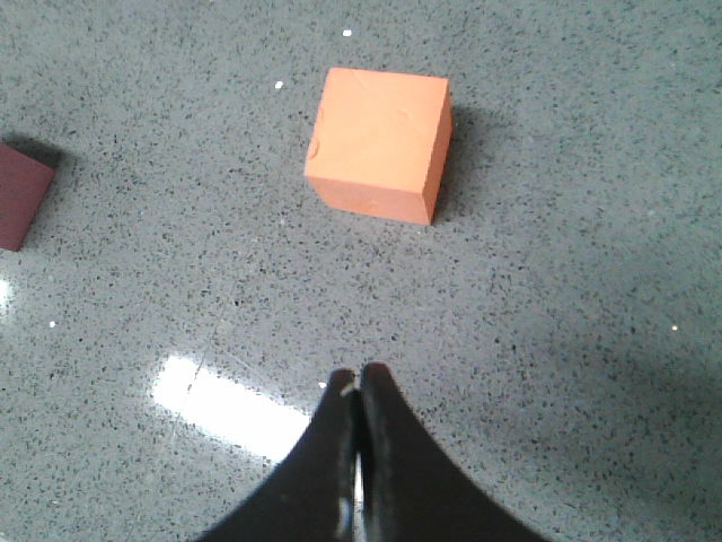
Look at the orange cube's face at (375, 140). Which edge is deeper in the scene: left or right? Left
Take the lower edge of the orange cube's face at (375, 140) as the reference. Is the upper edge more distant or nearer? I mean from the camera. More distant
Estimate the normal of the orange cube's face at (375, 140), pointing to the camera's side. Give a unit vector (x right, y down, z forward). x=-0.19, y=-0.18, z=-0.96
